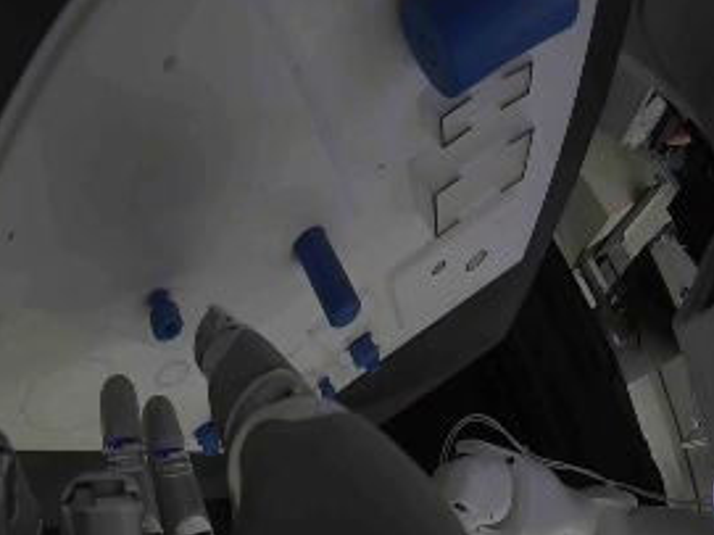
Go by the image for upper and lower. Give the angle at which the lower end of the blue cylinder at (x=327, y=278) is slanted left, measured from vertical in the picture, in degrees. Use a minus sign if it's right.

-27

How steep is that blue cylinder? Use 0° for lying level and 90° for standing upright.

85 degrees

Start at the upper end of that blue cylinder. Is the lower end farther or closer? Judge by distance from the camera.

closer

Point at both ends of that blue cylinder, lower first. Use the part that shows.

(x=349, y=323) and (x=304, y=233)

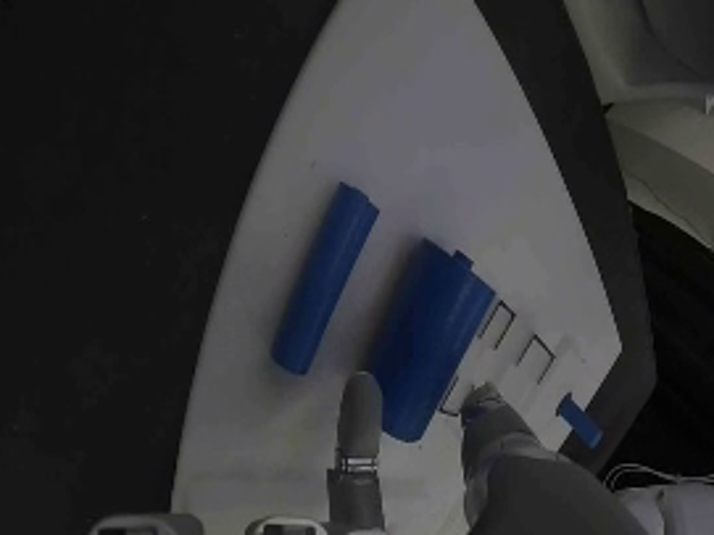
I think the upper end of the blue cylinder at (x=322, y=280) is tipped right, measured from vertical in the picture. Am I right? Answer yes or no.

yes

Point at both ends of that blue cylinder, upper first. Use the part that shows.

(x=362, y=192) and (x=287, y=369)

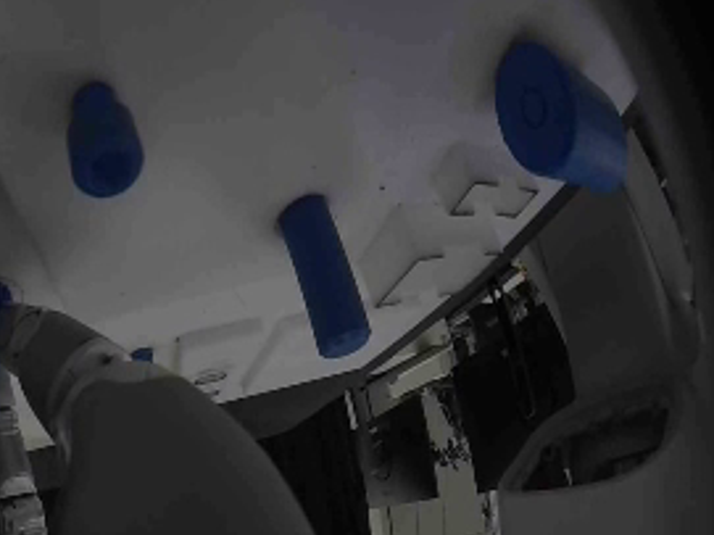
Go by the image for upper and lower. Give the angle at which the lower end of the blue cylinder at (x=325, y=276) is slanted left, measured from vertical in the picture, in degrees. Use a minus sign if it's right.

-18

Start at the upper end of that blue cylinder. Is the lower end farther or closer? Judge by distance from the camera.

closer

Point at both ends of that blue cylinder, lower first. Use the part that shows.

(x=348, y=354) and (x=297, y=199)

